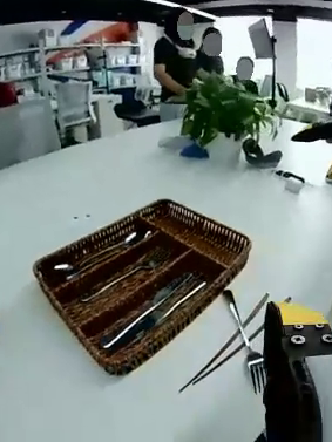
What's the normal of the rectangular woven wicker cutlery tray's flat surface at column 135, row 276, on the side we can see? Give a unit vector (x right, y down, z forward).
(0.02, -0.80, -0.60)
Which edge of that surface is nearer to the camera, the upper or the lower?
Lower.
